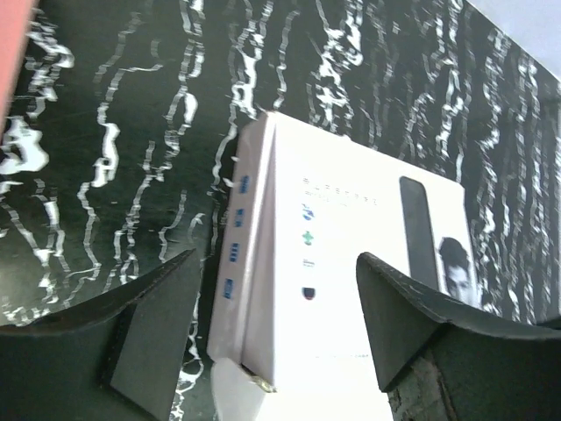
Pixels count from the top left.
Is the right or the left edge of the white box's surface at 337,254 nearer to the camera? left
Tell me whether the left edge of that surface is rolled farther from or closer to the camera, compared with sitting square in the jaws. closer
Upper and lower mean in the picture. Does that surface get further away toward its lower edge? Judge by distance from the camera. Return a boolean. false
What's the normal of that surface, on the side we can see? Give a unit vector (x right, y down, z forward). (0.53, -0.30, -0.79)
